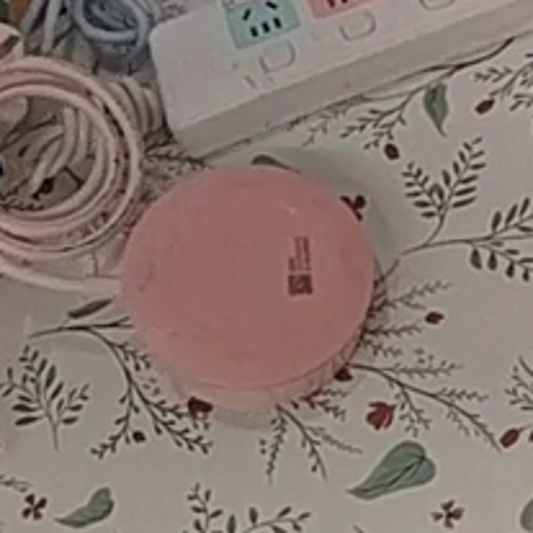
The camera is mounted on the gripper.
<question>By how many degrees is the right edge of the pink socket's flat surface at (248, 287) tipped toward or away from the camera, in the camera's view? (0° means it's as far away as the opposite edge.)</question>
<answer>Toward by 6 degrees.</answer>
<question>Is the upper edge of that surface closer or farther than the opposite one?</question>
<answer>Farther.</answer>
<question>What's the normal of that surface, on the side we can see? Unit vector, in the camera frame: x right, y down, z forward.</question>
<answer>x=-0.08, y=-0.45, z=-0.89</answer>
